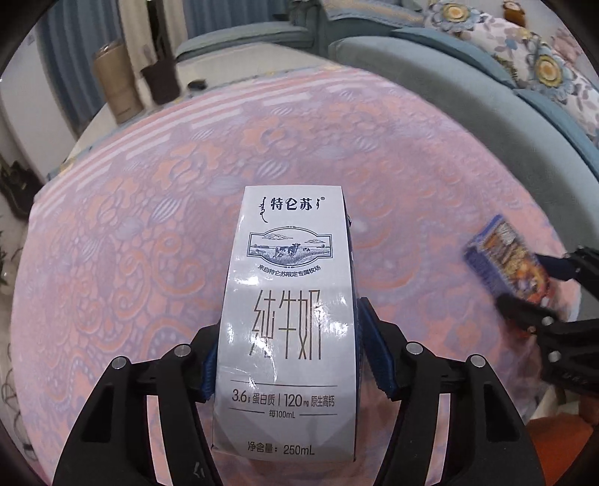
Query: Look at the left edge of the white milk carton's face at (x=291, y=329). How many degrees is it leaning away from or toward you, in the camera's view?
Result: away by 4°
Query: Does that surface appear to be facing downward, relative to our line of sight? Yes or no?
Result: no
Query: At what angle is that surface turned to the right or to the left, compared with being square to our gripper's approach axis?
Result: left by 3°
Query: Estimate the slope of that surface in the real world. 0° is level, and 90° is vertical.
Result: 1°
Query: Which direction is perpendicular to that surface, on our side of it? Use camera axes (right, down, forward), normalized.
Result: [-0.03, -0.52, -0.86]
